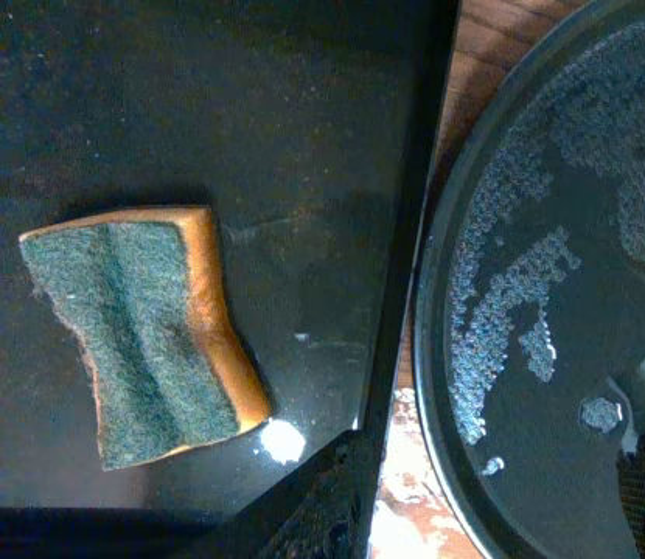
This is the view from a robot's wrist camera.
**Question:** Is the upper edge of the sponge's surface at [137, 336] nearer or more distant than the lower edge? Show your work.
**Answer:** Normal (right, down, forward): (-0.03, 0.10, -0.99)
Result: nearer

